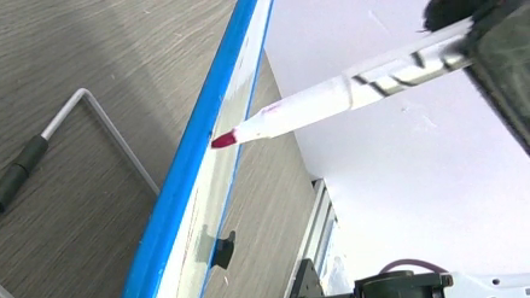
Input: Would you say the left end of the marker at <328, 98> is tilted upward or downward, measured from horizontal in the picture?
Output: down
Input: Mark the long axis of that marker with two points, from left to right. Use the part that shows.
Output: <211, 145> and <476, 39>
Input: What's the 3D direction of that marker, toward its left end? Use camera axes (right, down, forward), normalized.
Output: x=-0.94, y=0.33, z=0.03
